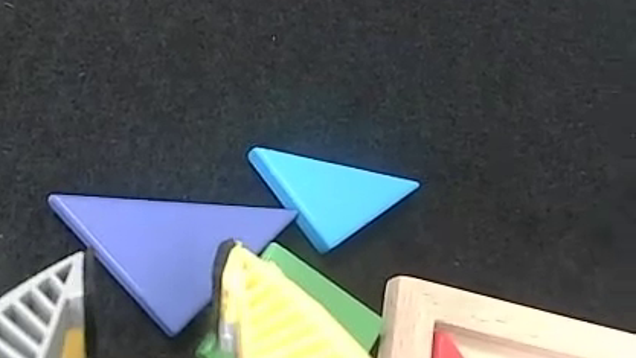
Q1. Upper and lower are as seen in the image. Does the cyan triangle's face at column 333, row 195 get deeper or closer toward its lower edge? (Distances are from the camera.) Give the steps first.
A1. Normal (right, down, forward): (0.29, -0.37, -0.88)
Result: Closer.

